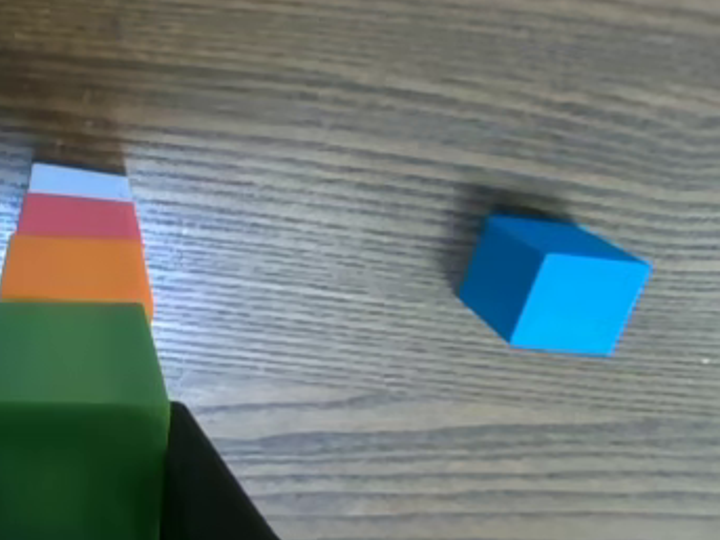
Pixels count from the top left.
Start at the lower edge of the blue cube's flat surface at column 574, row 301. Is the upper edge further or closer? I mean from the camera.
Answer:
closer
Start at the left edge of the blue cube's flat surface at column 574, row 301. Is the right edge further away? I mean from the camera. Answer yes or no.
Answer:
yes
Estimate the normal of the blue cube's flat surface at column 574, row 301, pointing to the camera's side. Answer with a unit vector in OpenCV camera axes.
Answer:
[0.32, 0.39, -0.86]
